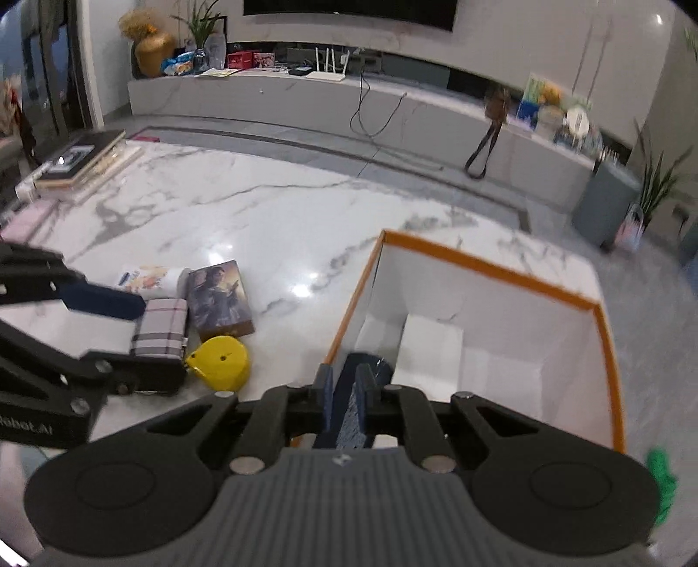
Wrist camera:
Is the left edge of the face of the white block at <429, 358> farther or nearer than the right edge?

nearer

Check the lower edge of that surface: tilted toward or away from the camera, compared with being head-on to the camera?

toward the camera

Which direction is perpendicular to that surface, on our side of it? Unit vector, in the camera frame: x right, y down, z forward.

x=0.10, y=-0.67, z=-0.73

